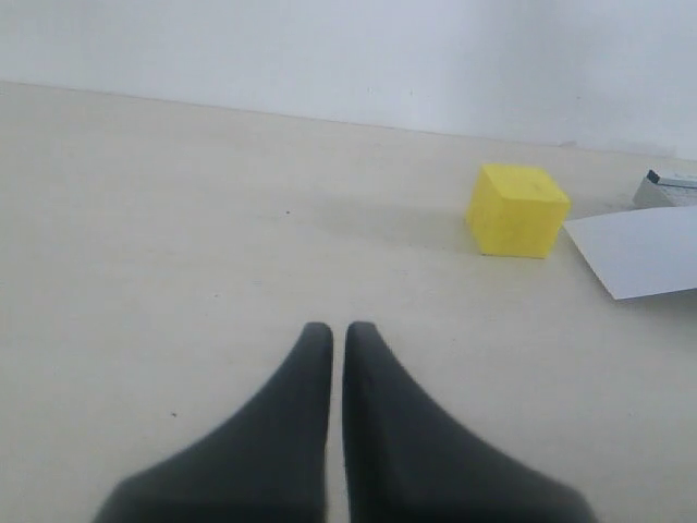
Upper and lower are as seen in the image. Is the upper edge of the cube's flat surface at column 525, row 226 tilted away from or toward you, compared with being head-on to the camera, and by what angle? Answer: 38 degrees toward
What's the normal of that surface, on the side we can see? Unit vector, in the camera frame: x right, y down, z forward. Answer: (0.04, 0.64, -0.77)
